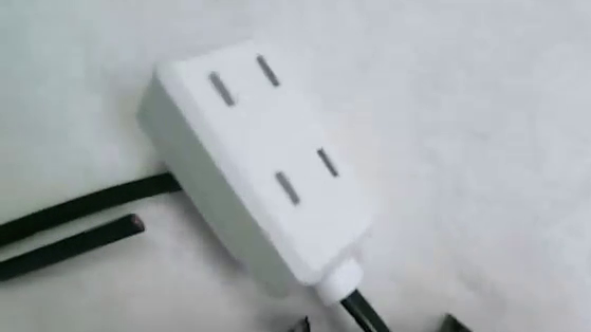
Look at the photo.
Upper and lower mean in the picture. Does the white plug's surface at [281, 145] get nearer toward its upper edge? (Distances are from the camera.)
No

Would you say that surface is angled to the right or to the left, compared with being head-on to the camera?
To the right

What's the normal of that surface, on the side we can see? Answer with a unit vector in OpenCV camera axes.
x=0.50, y=-0.45, z=-0.74

